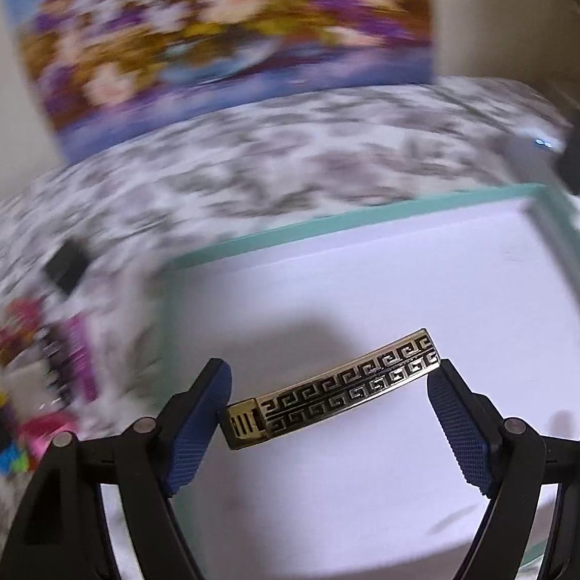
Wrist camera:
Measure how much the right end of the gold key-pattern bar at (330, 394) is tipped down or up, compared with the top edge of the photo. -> Up by 22°
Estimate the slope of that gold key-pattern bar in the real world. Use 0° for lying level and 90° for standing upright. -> 3°
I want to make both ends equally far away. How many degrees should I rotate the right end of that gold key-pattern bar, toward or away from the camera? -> Turn it toward the camera by 2°
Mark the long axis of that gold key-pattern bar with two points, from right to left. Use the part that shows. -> (434, 346) and (223, 432)
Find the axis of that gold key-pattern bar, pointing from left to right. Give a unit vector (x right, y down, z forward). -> (0.94, -0.35, 0.04)
